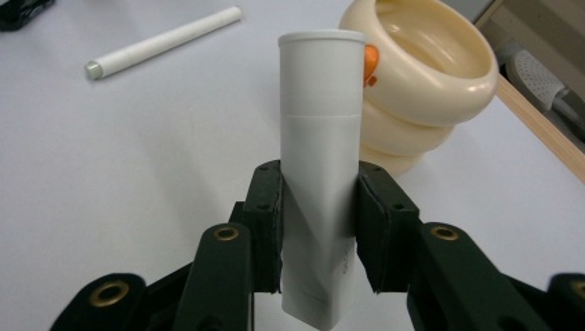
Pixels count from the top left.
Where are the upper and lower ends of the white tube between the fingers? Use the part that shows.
(320, 30) and (316, 328)
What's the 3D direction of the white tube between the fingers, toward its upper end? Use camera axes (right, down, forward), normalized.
x=-0.01, y=-0.97, z=-0.23
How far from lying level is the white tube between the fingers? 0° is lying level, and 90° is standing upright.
42°
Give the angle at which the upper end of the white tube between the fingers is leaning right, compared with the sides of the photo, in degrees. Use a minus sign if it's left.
1
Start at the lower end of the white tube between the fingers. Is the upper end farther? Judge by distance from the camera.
no
